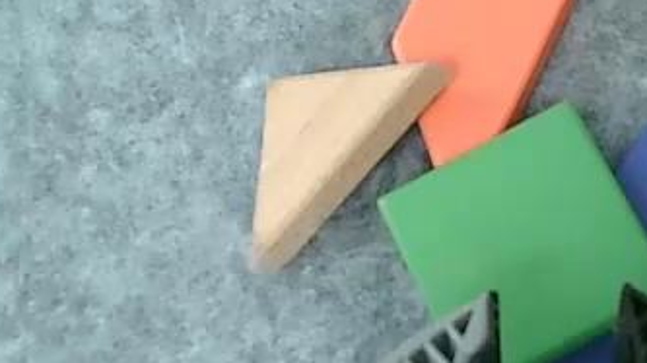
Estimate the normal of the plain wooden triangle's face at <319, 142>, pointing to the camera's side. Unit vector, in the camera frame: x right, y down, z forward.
(-0.56, -0.29, -0.78)
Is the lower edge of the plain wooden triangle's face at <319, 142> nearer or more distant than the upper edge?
nearer
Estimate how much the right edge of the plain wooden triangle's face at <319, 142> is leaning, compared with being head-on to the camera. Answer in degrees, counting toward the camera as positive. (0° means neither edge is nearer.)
36
